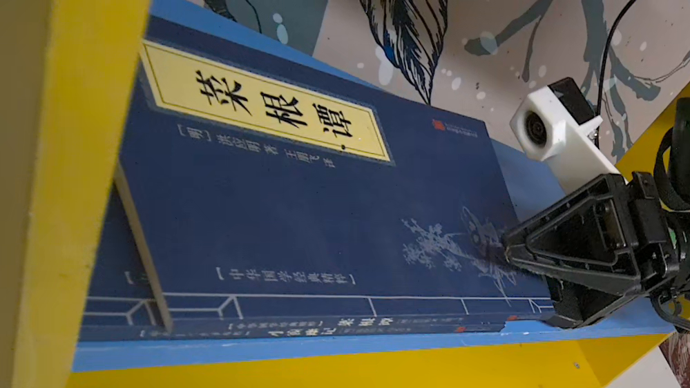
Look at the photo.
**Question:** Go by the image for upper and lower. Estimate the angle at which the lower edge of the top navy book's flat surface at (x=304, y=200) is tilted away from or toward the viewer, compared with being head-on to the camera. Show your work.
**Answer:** Normal (right, down, forward): (0.41, -0.60, -0.68)
Result: toward the viewer by 40°

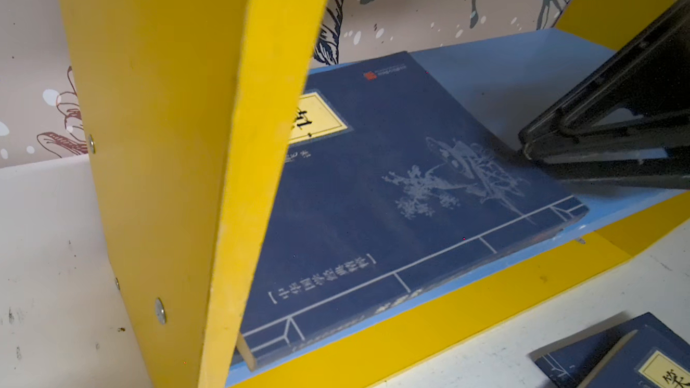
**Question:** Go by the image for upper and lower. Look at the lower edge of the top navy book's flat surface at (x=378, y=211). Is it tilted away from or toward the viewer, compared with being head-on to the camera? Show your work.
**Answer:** Normal (right, down, forward): (0.37, -0.70, -0.61)
Result: toward the viewer

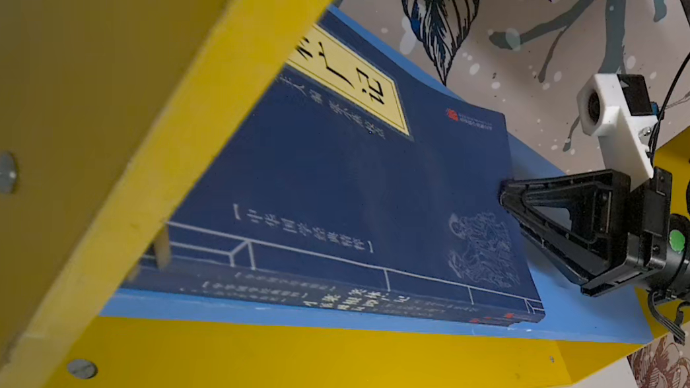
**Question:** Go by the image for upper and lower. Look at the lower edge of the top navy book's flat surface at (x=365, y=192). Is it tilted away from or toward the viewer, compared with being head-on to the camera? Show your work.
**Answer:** Normal (right, down, forward): (0.56, -0.48, -0.67)
Result: toward the viewer

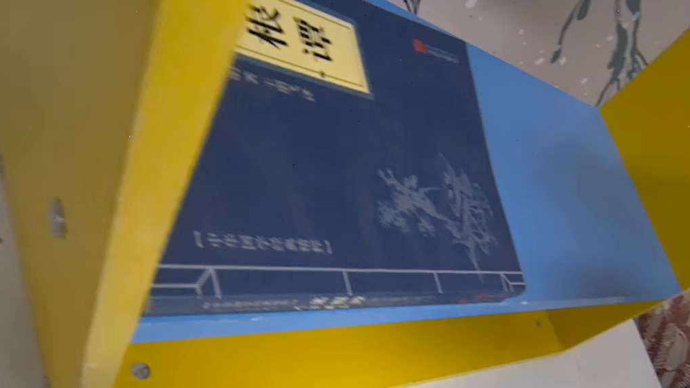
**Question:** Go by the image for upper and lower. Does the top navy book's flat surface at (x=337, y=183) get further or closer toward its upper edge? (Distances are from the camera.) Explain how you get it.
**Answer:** Normal (right, down, forward): (0.55, -0.52, -0.66)
Result: further

